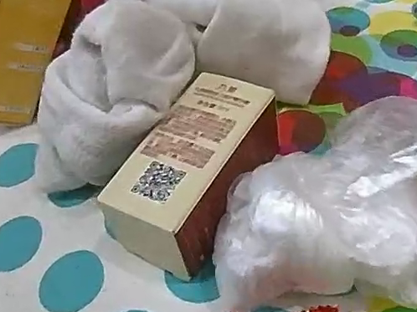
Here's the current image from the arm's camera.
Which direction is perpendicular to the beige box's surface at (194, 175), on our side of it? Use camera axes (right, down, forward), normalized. x=-0.15, y=-0.64, z=-0.75
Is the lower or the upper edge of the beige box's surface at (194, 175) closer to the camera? Lower.
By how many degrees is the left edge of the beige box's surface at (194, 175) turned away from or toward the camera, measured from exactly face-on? 13° away.
